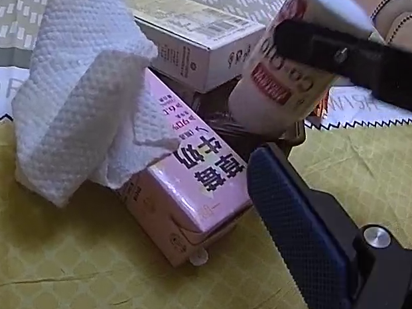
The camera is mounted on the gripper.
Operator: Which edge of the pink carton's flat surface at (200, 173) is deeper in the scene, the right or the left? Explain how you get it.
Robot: Normal (right, down, forward): x=0.31, y=-0.64, z=-0.71
Result: Right
